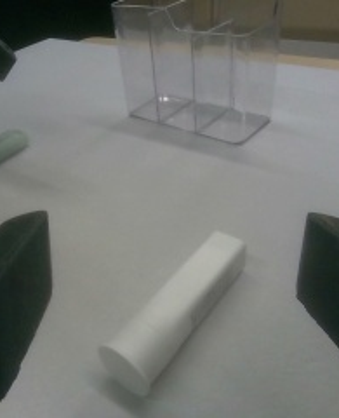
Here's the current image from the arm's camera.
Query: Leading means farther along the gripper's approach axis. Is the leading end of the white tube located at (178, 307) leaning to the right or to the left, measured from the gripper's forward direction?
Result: Right.
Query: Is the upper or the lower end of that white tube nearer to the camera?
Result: Lower.
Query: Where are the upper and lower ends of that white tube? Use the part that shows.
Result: (237, 238) and (116, 380)
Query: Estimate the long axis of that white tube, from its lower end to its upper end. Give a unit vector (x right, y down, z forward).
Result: [0.57, -0.50, 0.65]
